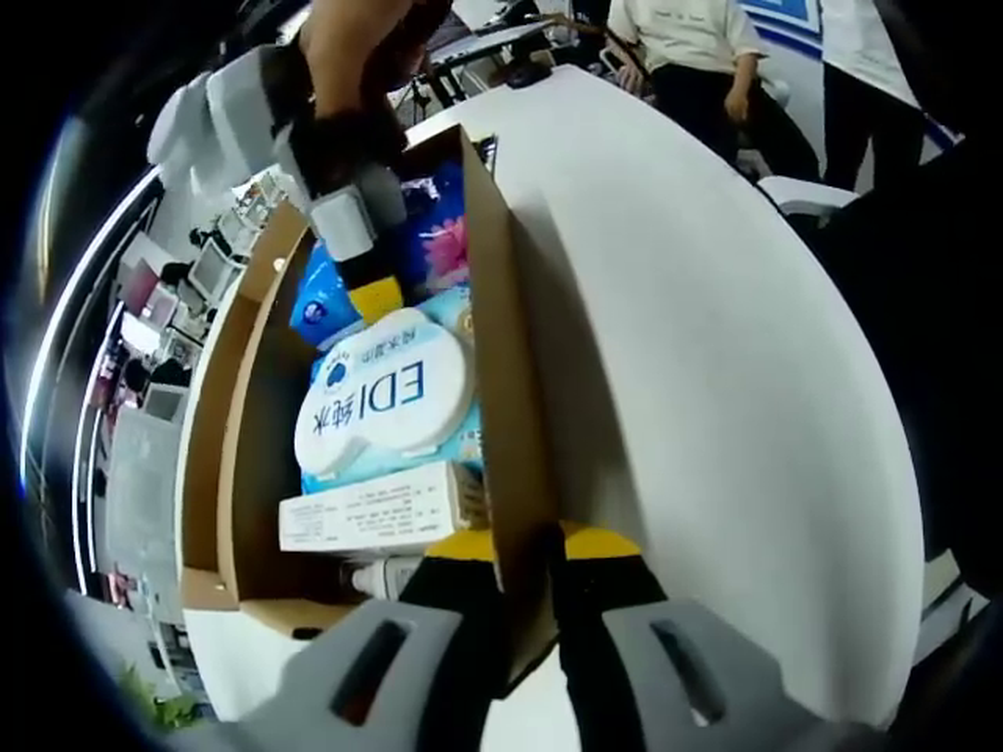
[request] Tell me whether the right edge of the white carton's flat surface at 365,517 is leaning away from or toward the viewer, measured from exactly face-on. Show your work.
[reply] Normal (right, down, forward): [-0.40, -0.40, -0.82]
Result: toward
